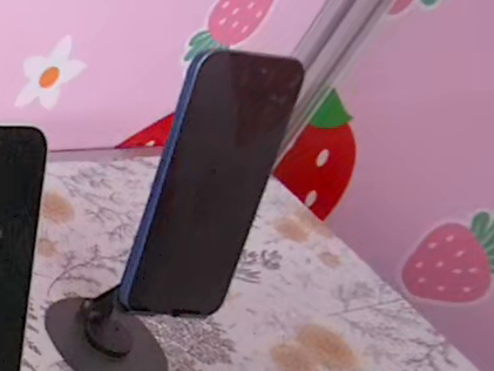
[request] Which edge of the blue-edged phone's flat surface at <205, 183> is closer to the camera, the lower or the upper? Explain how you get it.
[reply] Normal (right, down, forward): x=0.62, y=0.27, z=-0.74
Result: Upper
